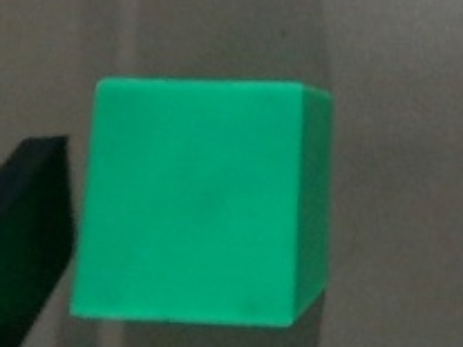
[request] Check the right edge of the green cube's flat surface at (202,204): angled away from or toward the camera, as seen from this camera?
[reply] toward
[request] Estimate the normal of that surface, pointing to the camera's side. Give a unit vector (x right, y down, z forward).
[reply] (-0.21, -0.01, -0.98)
